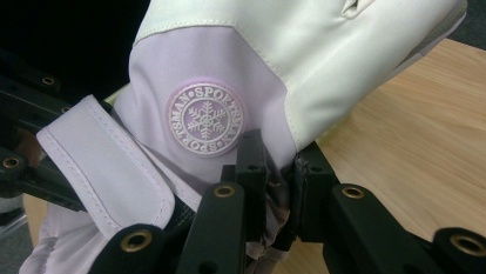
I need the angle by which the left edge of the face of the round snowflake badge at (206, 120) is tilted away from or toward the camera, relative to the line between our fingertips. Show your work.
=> Normal (right, down, forward): [0.05, 0.34, -0.94]
Line between the fingertips: [1.00, 0.01, -0.01]
Result: Toward by 4°.
